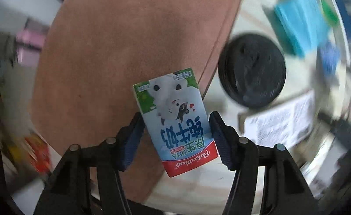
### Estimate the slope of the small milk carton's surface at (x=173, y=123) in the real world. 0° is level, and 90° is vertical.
7°

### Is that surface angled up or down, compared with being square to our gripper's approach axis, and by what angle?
up by 18°

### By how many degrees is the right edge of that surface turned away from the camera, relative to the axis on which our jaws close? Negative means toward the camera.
7

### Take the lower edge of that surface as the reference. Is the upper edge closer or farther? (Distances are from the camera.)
closer

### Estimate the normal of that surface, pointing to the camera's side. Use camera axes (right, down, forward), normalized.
(0.12, 0.17, -0.98)

